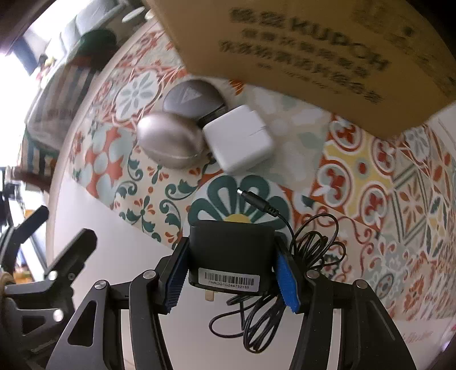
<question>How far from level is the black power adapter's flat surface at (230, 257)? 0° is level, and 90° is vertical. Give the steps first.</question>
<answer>Normal (right, down, forward): x=-0.17, y=-0.22, z=-0.96
Up: x=-0.15, y=-0.13, z=-0.98
Result: 5 degrees</answer>
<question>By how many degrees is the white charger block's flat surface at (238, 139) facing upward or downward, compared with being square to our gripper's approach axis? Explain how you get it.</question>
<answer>Normal (right, down, forward): x=-0.15, y=-0.09, z=-0.98
Fingers: x=0.01, y=-0.19, z=0.98
Result: 17 degrees upward</answer>
